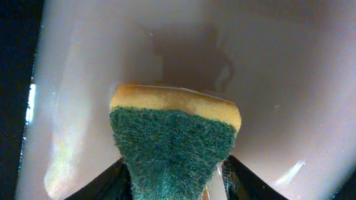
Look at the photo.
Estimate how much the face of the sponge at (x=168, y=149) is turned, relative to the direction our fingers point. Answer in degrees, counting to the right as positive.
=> -2
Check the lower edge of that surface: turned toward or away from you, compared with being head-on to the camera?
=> away
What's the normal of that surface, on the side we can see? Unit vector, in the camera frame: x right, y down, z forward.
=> (-0.05, 0.40, -0.91)
